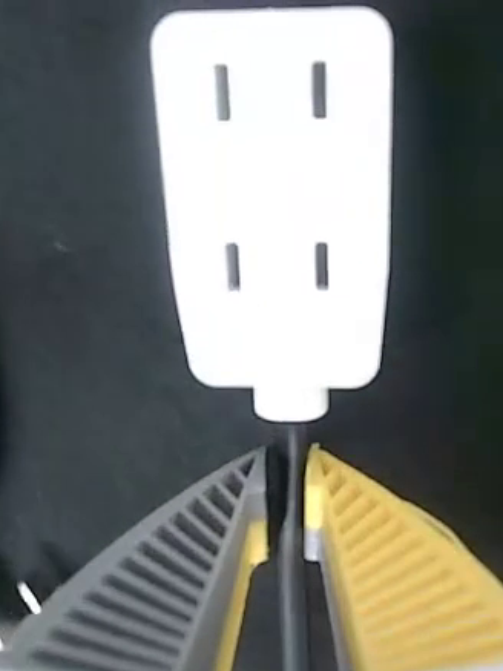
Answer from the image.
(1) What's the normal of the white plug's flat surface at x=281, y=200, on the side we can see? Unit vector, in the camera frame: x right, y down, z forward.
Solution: x=-0.10, y=0.37, z=-0.92
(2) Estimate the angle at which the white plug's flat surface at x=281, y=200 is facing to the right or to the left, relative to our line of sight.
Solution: left by 4 degrees
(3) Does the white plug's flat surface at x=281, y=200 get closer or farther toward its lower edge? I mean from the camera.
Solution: farther
